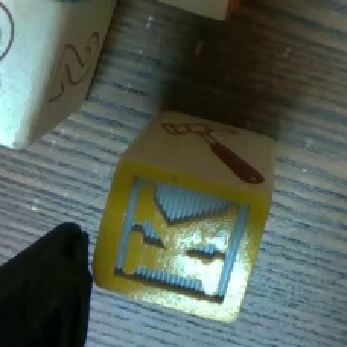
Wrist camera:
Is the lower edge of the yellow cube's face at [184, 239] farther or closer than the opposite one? Farther
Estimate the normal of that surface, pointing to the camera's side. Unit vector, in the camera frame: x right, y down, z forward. [-0.20, 0.38, -0.90]
